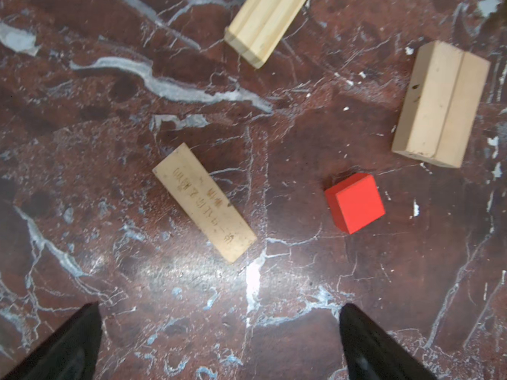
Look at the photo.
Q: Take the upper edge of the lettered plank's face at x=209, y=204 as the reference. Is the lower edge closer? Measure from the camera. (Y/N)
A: N
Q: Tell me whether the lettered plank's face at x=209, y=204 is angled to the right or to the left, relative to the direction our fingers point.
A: to the right
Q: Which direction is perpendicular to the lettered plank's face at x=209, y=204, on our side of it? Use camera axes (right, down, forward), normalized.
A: x=0.30, y=0.14, z=-0.94
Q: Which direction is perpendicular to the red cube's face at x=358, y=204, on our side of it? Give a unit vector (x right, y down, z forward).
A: x=0.29, y=0.14, z=-0.95
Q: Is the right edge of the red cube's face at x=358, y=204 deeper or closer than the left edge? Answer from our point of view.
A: deeper
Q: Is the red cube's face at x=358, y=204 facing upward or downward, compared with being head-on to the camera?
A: downward
